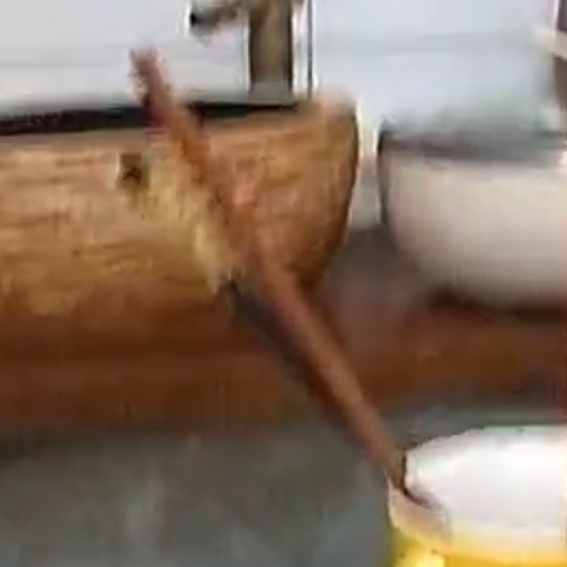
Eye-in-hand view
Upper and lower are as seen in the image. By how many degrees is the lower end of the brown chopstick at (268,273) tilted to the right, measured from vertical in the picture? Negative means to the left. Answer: 32
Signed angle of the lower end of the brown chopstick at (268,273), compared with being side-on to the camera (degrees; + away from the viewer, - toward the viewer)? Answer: 2
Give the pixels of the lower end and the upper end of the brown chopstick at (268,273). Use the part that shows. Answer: (404,493) and (134,54)
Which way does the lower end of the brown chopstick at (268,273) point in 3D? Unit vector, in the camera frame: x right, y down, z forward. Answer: [0.52, 0.85, 0.05]
